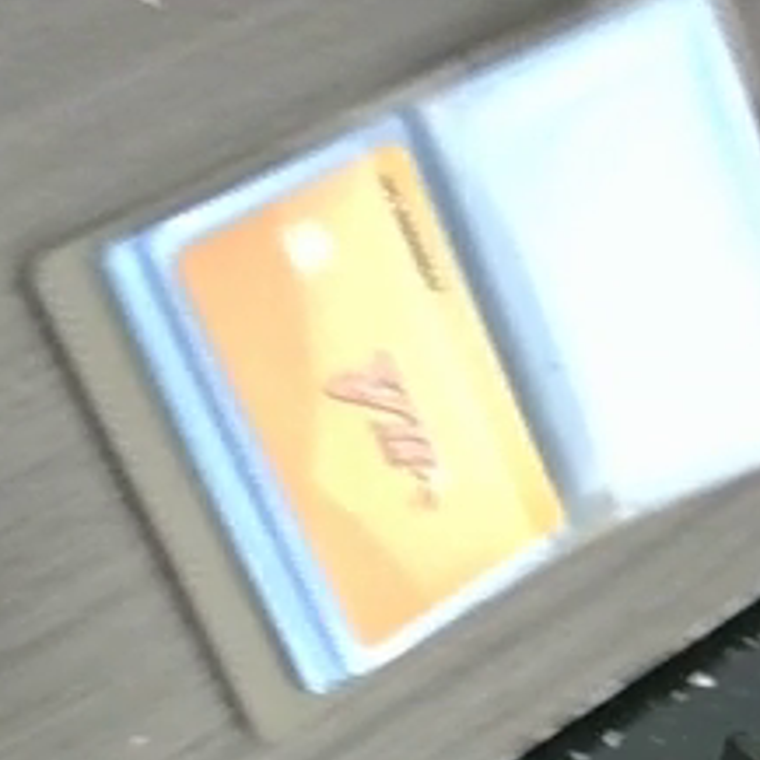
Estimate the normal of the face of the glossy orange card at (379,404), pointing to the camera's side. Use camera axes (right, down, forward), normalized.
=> (0.44, -0.02, -0.90)
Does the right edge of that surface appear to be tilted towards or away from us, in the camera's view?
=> Away.
